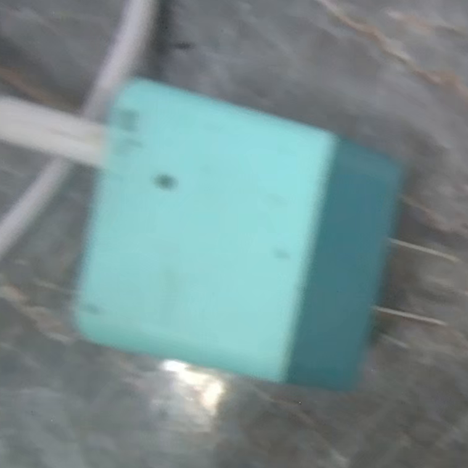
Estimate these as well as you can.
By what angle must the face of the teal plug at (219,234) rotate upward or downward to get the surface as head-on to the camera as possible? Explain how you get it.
Normal (right, down, forward): x=-0.32, y=-0.04, z=-0.95
Result: Turn it down by 3°.
